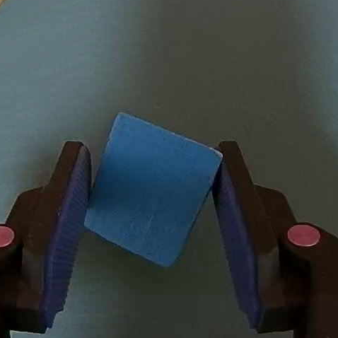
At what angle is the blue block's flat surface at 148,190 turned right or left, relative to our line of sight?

19 degrees left

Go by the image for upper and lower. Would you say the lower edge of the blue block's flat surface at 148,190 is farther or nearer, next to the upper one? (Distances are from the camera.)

Farther

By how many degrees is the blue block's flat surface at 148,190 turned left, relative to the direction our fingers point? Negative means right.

18

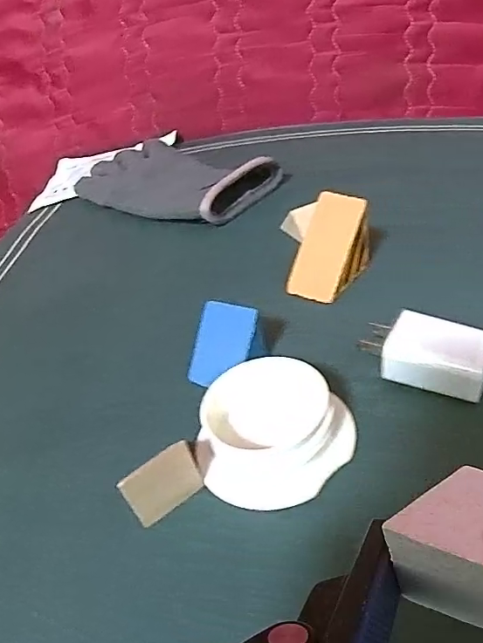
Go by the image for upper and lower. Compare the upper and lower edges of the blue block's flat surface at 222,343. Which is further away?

The upper edge

